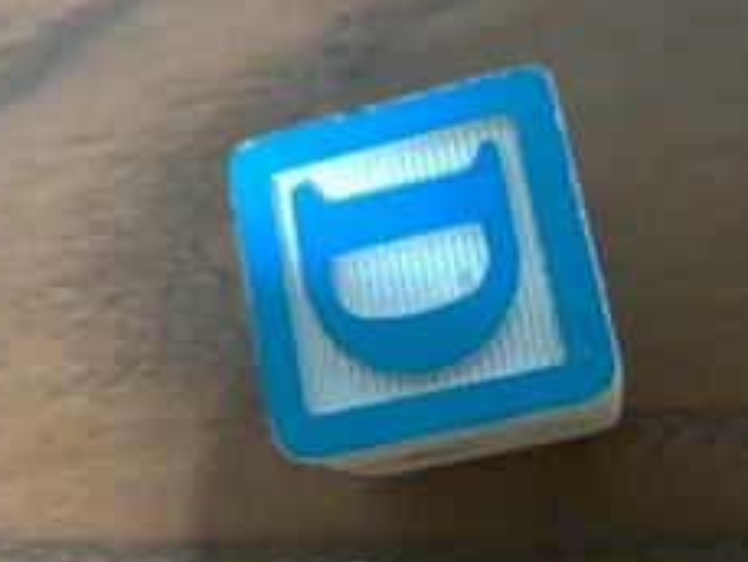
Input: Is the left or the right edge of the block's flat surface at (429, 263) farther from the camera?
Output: The left edge.
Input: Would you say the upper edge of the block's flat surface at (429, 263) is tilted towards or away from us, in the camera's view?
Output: Away from us.
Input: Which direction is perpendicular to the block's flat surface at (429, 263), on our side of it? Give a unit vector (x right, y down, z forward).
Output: x=-0.22, y=-0.24, z=-0.95
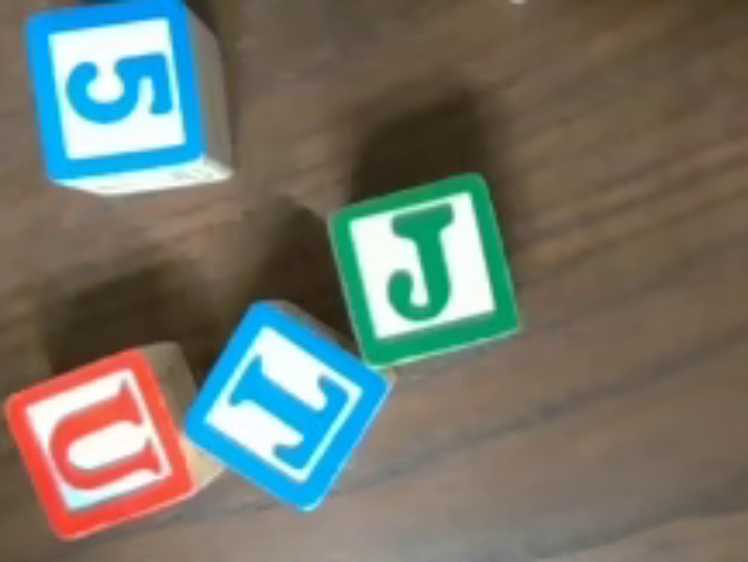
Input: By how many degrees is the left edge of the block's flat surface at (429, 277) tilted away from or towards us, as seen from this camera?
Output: 1 degree away from us.
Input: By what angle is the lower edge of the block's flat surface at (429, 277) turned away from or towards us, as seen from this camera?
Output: 0 degrees.
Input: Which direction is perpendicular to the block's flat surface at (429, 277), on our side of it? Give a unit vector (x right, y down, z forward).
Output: x=-0.07, y=0.00, z=-1.00
